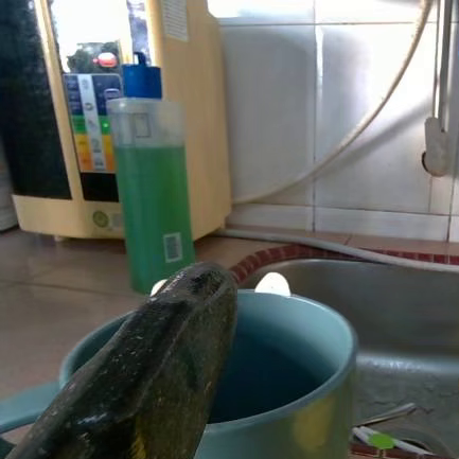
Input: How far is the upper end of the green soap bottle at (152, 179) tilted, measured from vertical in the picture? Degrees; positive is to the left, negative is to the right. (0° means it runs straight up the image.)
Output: 7
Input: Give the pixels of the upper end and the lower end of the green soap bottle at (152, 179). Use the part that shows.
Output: (137, 56) and (166, 290)
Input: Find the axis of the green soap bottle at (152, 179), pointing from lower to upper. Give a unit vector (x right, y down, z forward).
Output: (-0.08, -0.98, -0.18)
